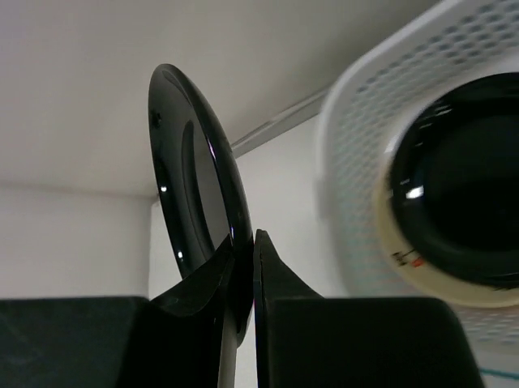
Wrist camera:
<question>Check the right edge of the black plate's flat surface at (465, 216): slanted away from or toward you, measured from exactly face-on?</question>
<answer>Toward me.</answer>
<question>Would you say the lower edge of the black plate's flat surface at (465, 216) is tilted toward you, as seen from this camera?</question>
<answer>Yes.</answer>
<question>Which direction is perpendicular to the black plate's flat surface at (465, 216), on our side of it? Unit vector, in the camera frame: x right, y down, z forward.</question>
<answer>(-0.71, -0.24, -0.66)</answer>
